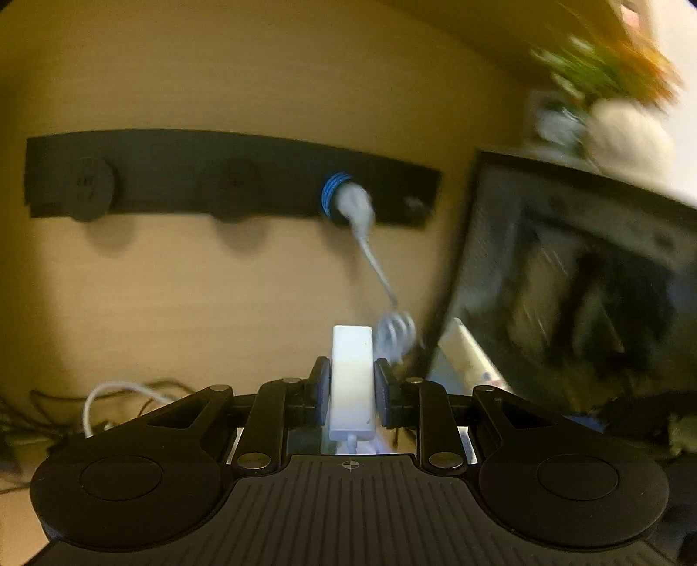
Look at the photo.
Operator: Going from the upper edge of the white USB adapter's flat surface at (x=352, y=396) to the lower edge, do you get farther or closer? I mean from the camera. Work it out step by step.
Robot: Normal (right, down, forward): x=-0.01, y=-0.66, z=-0.75
Result: Closer.
